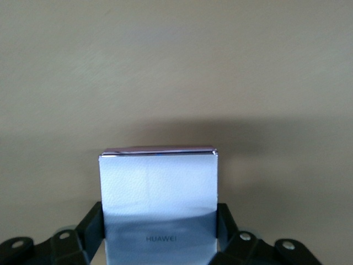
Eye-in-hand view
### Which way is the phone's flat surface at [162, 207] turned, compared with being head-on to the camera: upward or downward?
Downward.

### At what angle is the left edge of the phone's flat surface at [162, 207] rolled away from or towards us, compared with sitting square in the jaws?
1 degree towards us.

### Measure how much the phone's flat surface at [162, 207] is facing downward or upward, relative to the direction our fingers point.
1 degree upward.

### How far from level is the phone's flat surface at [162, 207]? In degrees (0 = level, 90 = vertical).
2 degrees.

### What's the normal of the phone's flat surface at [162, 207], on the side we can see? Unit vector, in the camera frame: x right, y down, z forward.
(0.02, 0.10, -0.99)

